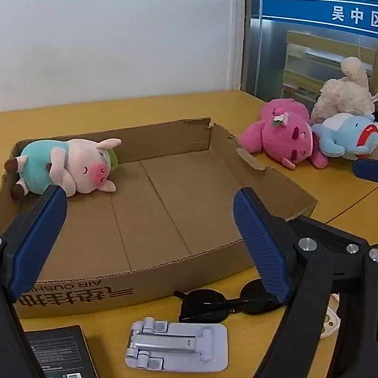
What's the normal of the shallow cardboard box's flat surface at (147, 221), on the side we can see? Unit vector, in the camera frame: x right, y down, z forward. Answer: x=0.08, y=-0.79, z=-0.60
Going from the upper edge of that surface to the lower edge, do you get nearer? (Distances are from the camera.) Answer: yes
